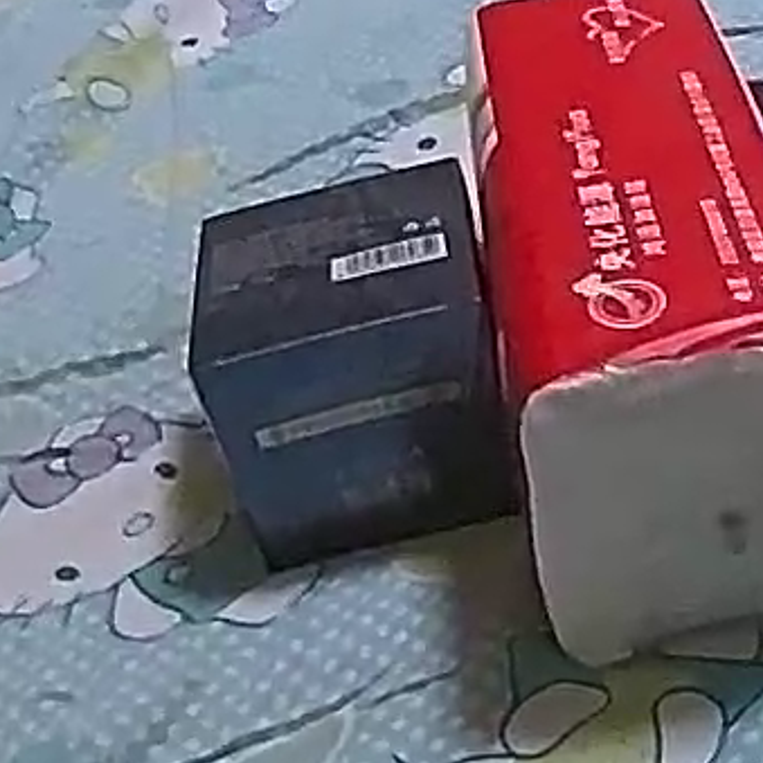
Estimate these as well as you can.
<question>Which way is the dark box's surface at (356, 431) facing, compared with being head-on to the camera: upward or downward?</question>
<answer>downward</answer>
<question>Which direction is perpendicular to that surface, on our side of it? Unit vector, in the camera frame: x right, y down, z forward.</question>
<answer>(0.04, 0.55, -0.83)</answer>
